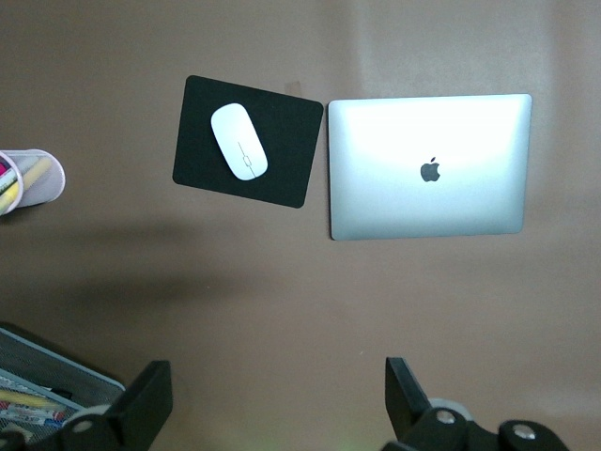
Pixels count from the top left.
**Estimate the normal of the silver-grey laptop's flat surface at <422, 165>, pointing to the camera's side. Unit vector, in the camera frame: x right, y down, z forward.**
(0.00, 0.18, -0.98)

